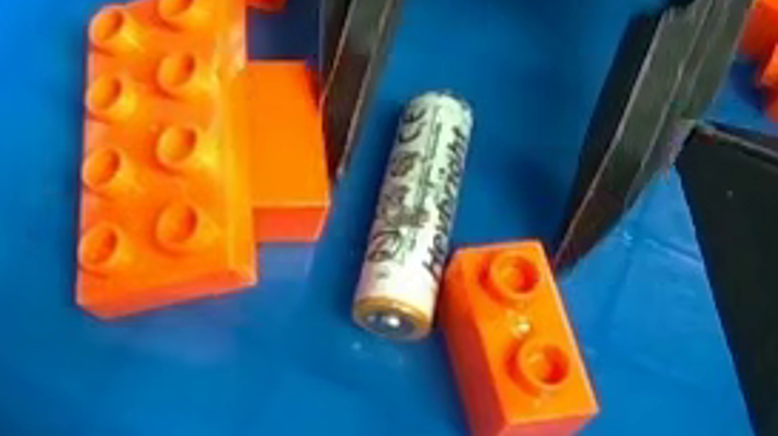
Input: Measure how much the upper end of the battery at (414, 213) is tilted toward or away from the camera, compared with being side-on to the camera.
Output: 27 degrees away from the camera.
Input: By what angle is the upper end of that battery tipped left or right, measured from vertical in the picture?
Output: 12 degrees right.
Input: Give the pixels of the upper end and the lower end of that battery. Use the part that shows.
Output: (439, 91) and (387, 337)
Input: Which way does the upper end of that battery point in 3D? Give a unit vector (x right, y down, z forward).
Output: x=0.20, y=-0.87, z=0.45
